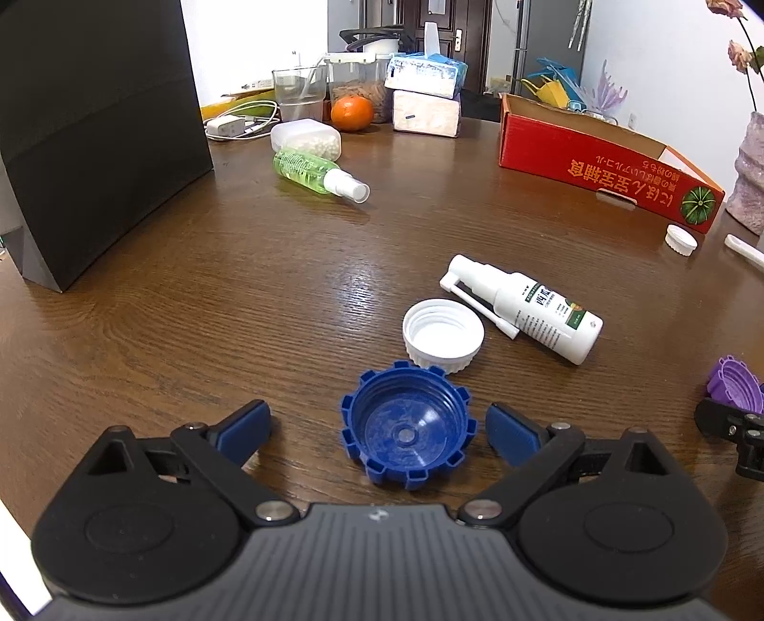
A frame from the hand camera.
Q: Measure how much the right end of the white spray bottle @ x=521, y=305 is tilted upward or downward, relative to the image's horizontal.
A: 27 degrees down.
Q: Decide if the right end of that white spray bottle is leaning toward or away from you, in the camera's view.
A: Toward.
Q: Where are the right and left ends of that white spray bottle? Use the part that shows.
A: x=594, y=344 and x=446, y=269
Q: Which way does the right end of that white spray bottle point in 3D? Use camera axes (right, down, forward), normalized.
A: (0.69, 0.42, -0.59)
